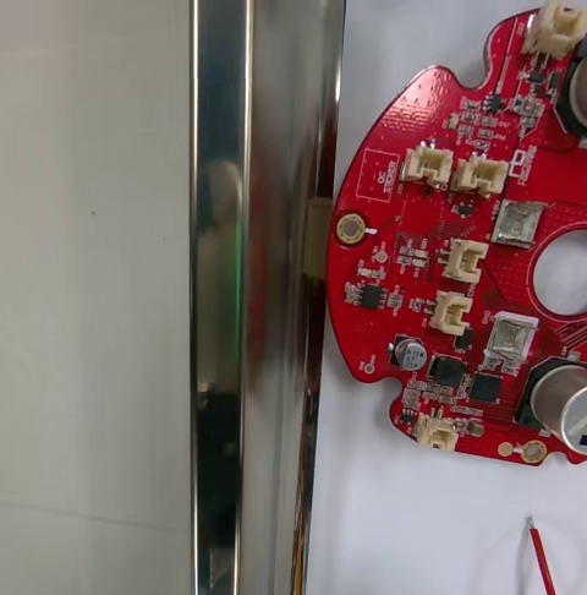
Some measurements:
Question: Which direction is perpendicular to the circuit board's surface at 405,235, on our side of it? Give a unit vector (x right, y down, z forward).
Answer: x=-0.02, y=0.12, z=-0.99

